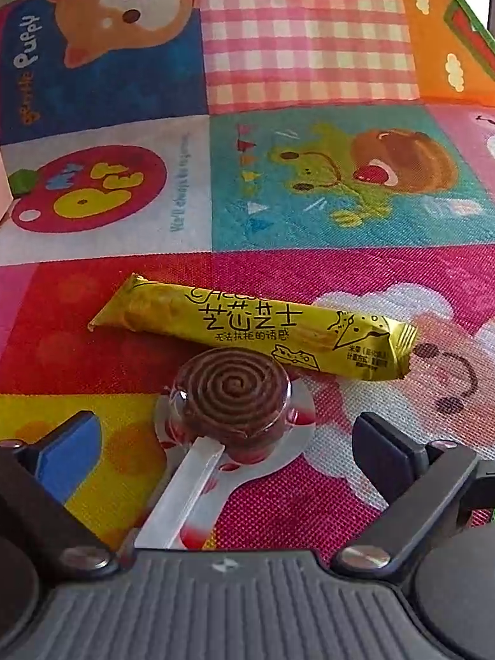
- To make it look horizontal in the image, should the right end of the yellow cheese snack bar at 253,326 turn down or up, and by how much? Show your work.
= Ends: right 412,357; left 94,294
Result: turn it up by 11°
